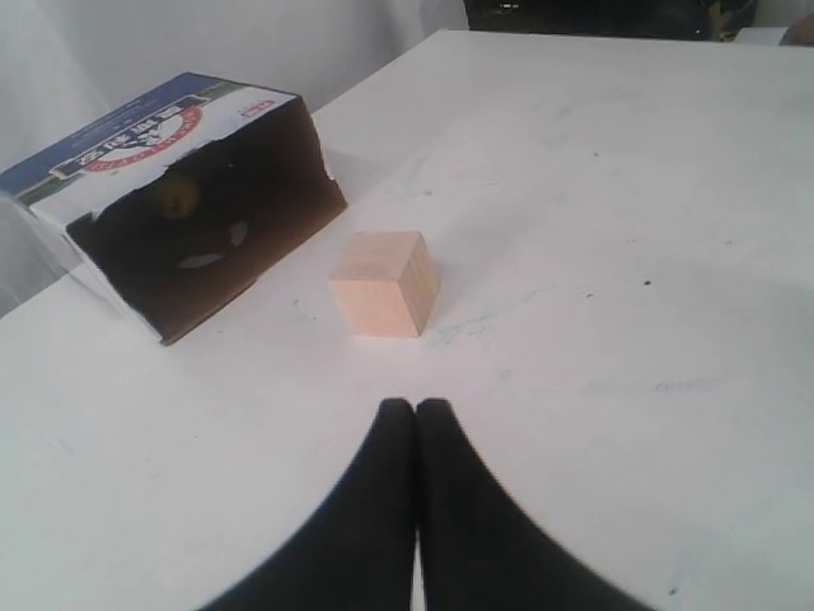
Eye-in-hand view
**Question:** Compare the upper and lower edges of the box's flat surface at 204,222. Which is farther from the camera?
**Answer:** Lower

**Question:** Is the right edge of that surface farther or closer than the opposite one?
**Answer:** Farther

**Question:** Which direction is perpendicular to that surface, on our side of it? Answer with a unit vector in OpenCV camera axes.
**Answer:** x=0.70, y=0.31, z=-0.64

